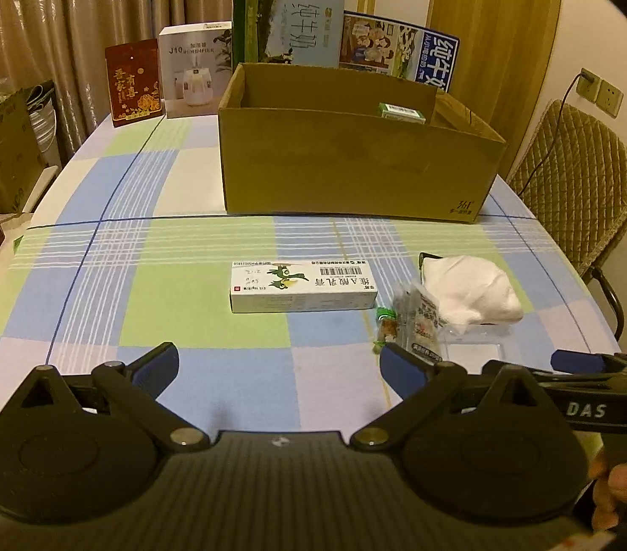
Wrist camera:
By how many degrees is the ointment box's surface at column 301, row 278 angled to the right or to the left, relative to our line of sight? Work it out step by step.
Normal (right, down, forward): x=0.13, y=-0.66, z=-0.74
Result: 8 degrees to the right
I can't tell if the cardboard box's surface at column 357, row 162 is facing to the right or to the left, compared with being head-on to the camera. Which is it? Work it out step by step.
Normal (right, down, forward): x=0.09, y=0.78, z=-0.62
Result: To the right
